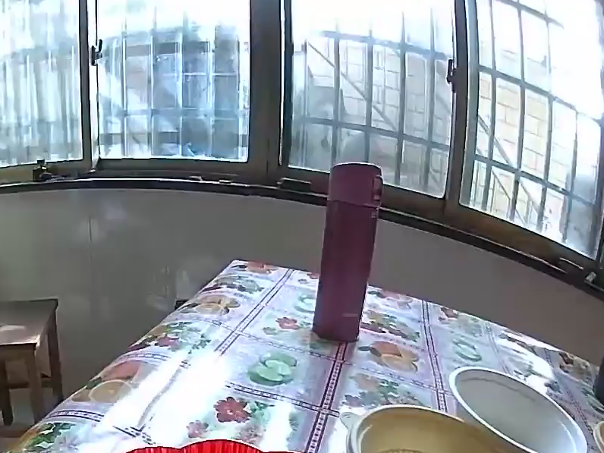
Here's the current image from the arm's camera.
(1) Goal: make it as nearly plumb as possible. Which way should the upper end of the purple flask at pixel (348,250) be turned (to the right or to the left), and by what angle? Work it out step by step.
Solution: Ends: upper (359,161); lower (331,340)
Axis, lower to upper (right, down, forward): [0.14, -0.98, -0.15]
Up: [0.13, -0.98, -0.14]
Result: Turn it 1° left
